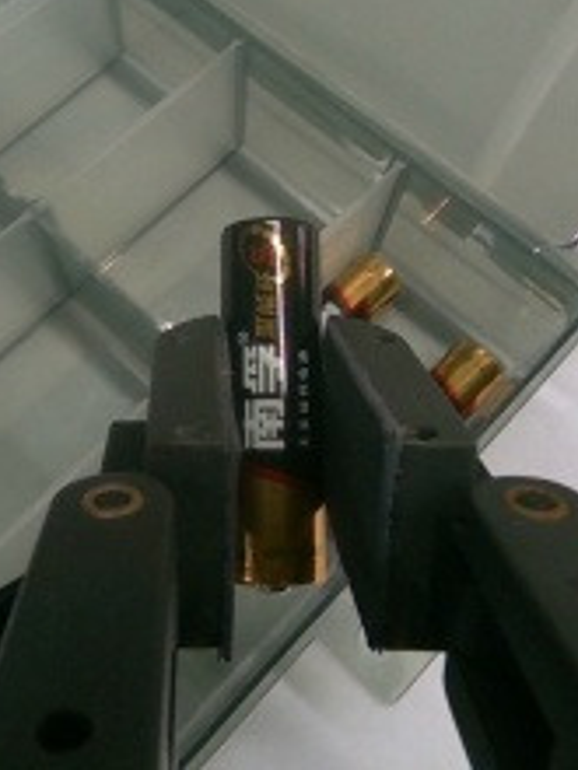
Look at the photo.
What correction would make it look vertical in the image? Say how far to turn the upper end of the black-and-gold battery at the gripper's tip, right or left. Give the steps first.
Ends: upper x=268, y=218; lower x=284, y=589
Result: Turn it right by 2°.
